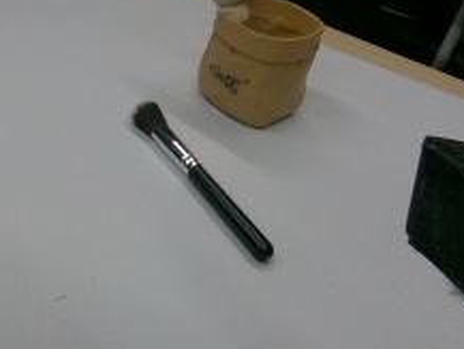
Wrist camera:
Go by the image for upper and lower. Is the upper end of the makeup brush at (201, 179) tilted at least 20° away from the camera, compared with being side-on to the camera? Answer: yes
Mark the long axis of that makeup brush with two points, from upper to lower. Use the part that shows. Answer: (138, 106) and (269, 257)
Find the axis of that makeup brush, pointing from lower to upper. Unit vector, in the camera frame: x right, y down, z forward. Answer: [-0.58, -0.62, 0.53]
